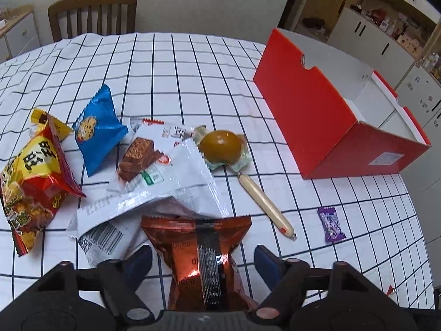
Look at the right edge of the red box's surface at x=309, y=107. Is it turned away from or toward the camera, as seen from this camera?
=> toward
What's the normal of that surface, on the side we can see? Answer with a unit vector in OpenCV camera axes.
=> [-0.95, 0.05, -0.32]
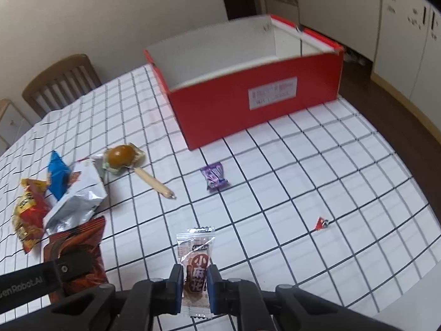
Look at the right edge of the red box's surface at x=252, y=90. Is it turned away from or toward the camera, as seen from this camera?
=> away
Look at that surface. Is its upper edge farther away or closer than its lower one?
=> closer
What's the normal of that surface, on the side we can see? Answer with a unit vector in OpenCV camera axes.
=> [0.36, 0.73, -0.58]
